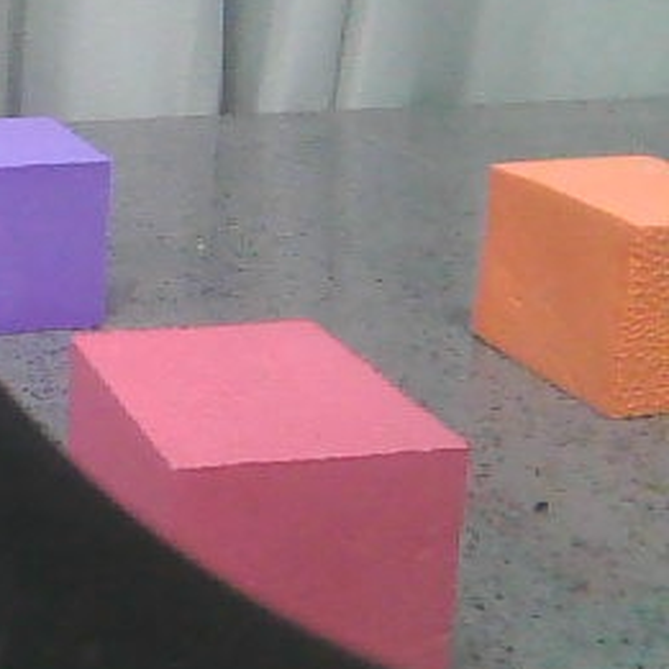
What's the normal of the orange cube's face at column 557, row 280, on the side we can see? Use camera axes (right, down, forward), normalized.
[-0.85, 0.13, -0.50]

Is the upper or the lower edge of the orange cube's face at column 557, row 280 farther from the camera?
the lower edge

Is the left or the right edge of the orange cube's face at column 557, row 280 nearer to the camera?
the right edge

